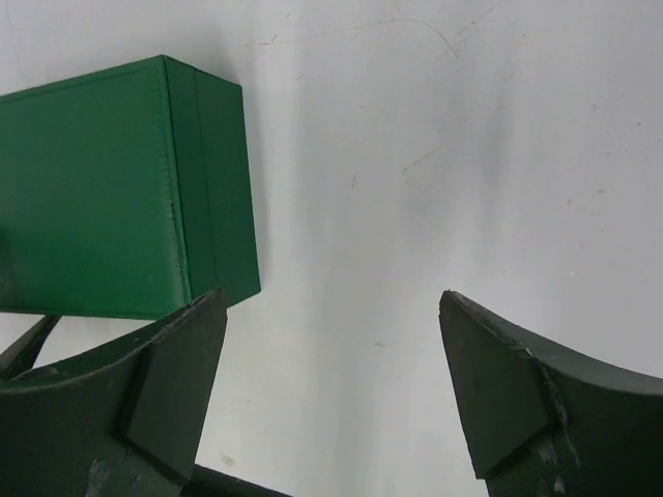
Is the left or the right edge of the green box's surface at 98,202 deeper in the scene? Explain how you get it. Normal (right, down, forward): x=-0.35, y=0.14, z=-0.92
Result: left
